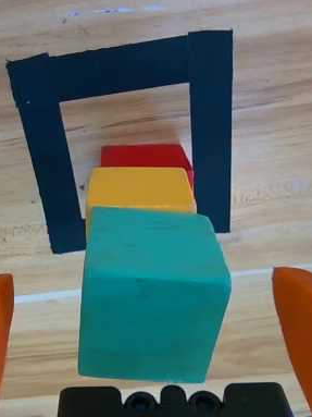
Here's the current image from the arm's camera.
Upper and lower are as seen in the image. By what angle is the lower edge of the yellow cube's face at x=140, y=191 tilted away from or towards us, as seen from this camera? towards by 65 deg
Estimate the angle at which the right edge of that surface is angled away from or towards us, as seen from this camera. towards by 2 deg
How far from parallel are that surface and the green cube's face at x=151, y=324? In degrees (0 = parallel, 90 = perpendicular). 87 deg
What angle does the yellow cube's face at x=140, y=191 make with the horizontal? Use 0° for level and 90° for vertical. 88 deg
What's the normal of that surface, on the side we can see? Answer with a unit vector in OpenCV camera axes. [0.00, -0.89, -0.46]
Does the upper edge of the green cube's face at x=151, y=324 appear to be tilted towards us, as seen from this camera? yes
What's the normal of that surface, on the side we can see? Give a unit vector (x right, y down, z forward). [0.07, 0.40, -0.91]
